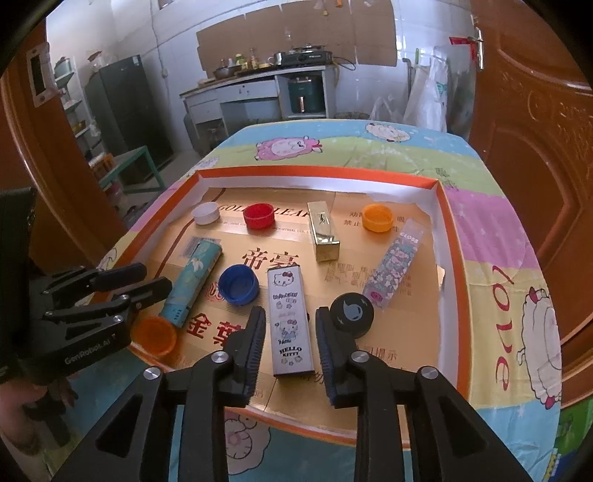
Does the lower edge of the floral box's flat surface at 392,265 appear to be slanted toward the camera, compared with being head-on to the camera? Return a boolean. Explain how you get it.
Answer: Normal (right, down, forward): x=-0.15, y=-0.65, z=-0.75
Result: true
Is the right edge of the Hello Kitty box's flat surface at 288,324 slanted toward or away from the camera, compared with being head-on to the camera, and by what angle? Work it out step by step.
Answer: Normal (right, down, forward): x=-0.16, y=-0.64, z=-0.76
Result: 11° toward the camera
